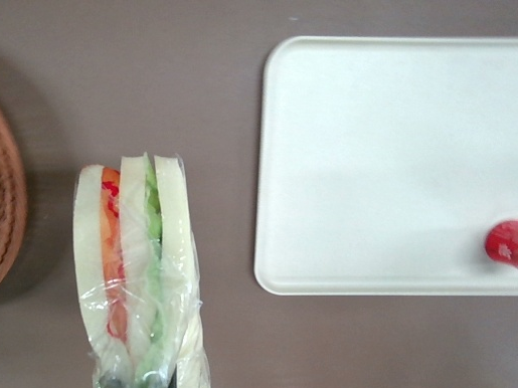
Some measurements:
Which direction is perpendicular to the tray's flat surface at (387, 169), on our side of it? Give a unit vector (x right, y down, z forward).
(0.16, 0.20, -0.97)
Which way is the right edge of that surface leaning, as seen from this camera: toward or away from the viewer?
Away
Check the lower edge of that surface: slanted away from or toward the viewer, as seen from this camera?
Away
